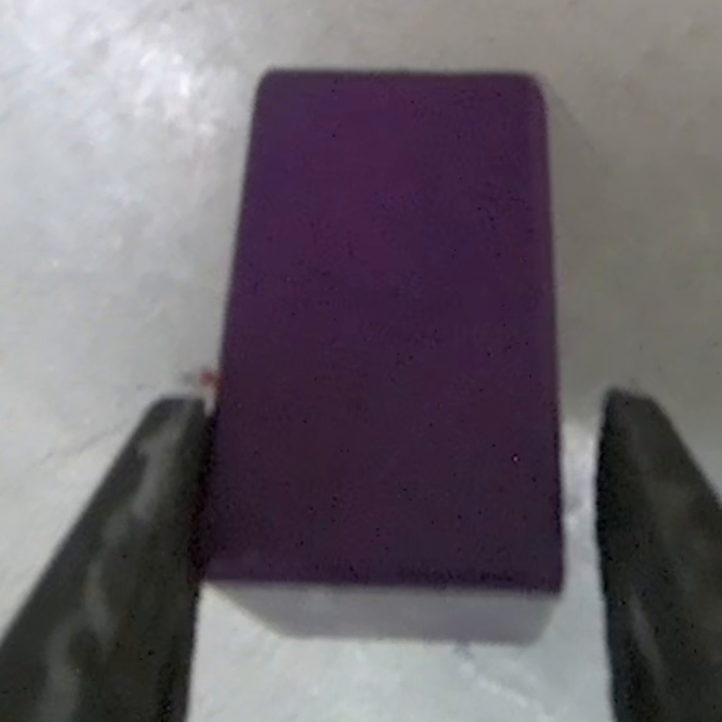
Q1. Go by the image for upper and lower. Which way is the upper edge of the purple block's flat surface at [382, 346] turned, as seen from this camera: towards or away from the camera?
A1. away

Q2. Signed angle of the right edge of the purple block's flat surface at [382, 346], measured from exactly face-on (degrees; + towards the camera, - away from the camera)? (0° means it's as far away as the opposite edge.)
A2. 1

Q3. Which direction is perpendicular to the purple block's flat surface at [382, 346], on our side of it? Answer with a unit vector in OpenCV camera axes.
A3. x=-0.03, y=-0.21, z=-0.98

